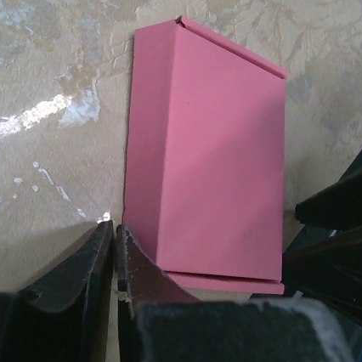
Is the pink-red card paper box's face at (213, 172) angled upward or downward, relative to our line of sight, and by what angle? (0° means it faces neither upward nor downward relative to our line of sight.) 10° up
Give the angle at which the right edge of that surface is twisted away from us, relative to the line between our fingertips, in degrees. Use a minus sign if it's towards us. 27
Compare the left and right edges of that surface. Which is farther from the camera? right
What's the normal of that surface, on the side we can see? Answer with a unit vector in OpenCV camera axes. [0.59, -0.11, -0.80]
